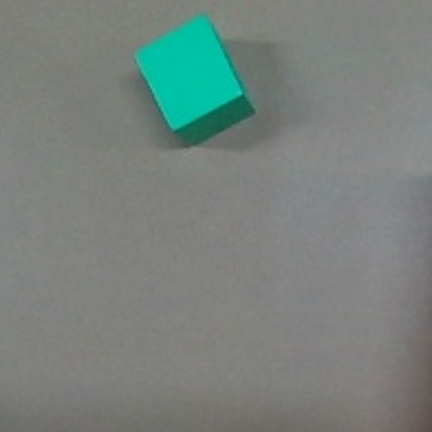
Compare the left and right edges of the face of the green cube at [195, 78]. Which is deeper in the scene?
Left

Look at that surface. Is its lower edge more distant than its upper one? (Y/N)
N

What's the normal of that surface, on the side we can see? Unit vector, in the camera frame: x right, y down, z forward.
[-0.22, -0.08, -0.97]

